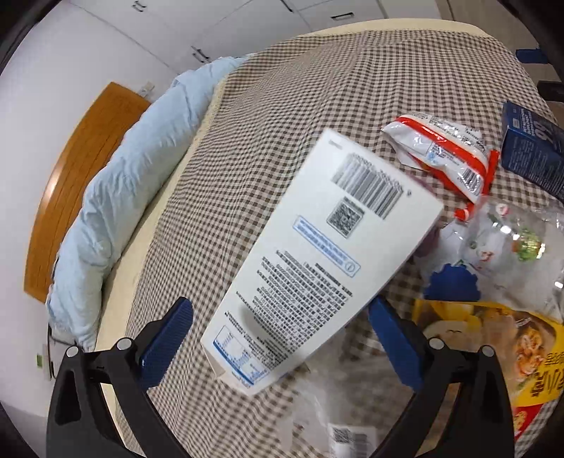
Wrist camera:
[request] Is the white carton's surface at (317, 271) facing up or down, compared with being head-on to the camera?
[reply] down
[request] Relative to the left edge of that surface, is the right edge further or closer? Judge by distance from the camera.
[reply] closer
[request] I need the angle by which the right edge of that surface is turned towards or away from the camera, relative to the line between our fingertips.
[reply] 32° towards
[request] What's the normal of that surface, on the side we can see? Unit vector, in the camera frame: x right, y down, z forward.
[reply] x=-0.51, y=0.07, z=-0.86
